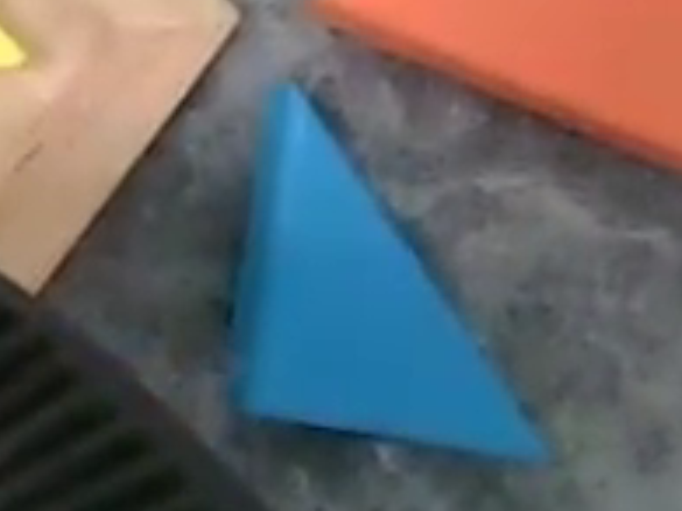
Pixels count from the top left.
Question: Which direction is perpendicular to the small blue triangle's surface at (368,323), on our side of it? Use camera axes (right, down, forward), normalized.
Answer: [0.36, 0.05, -0.93]

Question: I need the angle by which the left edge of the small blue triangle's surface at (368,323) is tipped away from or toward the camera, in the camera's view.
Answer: 22° toward

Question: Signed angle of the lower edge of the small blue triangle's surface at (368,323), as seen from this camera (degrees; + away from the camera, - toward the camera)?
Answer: 6

